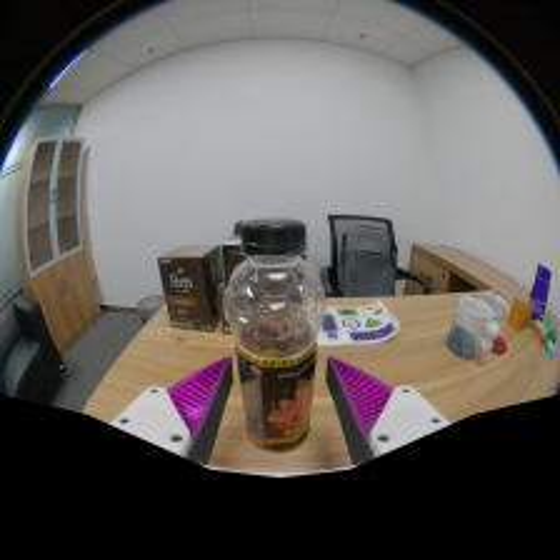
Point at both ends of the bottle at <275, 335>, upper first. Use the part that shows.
<274, 218> and <278, 449>
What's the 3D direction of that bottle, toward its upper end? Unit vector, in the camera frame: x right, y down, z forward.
[0.00, -0.97, -0.23]
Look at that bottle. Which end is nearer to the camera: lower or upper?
upper
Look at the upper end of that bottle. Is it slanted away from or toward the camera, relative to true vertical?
away
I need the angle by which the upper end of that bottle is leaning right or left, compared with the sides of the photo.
left by 1°
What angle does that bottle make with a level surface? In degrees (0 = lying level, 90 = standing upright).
81°
